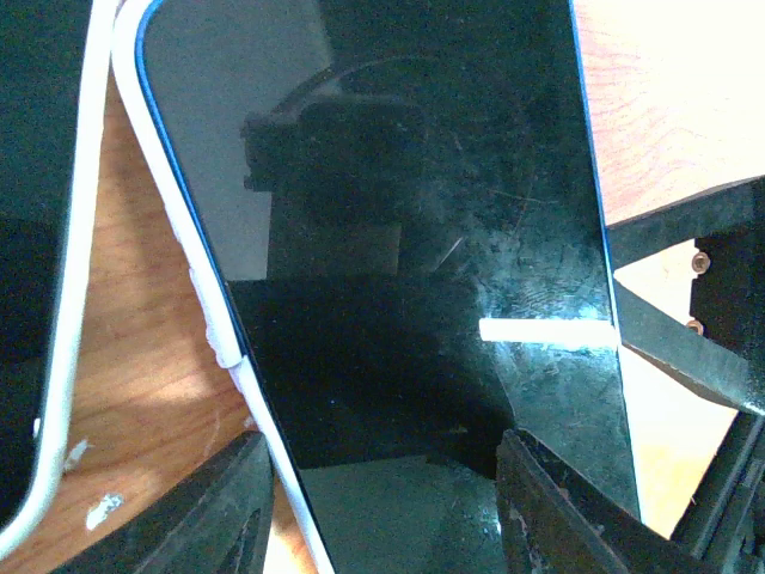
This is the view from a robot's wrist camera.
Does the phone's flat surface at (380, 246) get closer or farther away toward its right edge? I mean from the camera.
Farther away.
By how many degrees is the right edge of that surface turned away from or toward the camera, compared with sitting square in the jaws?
15 degrees away.
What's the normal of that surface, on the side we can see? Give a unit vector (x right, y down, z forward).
(0.26, 0.17, -0.95)
